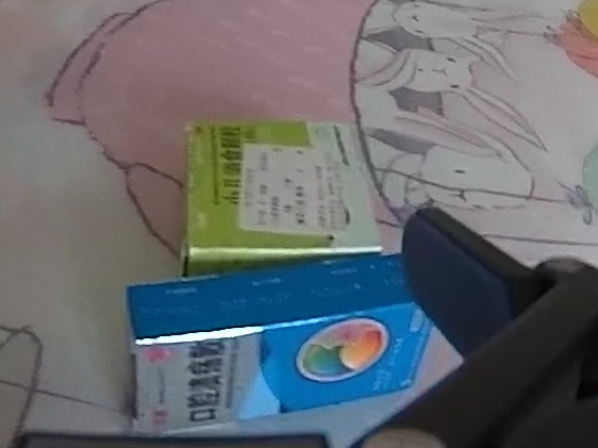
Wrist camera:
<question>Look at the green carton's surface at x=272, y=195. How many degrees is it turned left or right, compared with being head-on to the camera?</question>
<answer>right by 8°</answer>
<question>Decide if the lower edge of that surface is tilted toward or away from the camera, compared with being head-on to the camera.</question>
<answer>toward</answer>
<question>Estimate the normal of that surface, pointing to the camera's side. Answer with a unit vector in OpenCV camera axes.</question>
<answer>x=0.11, y=-0.76, z=-0.64</answer>
